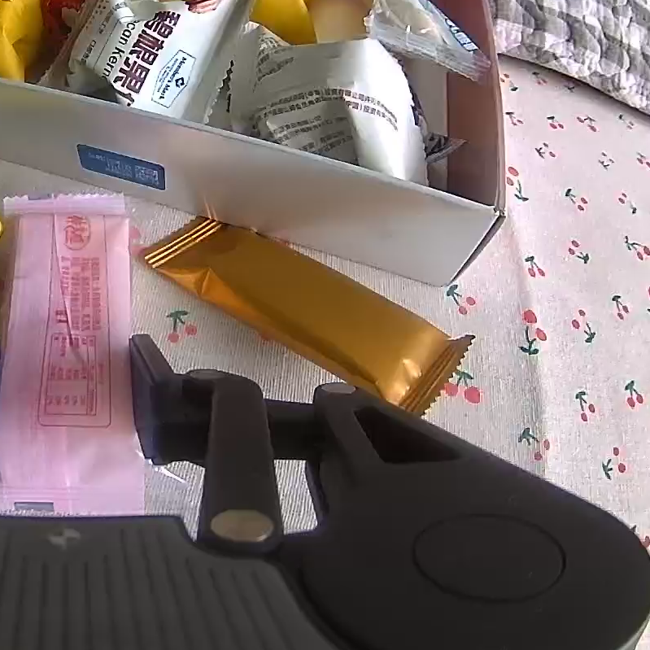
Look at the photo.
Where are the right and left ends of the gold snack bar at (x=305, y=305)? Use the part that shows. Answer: (x=451, y=383) and (x=156, y=228)
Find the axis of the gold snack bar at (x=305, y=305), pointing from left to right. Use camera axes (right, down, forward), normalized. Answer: (0.85, 0.45, -0.29)
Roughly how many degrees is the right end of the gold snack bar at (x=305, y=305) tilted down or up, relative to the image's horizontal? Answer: 28° down
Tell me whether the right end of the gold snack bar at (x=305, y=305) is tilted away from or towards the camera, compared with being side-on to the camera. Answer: towards
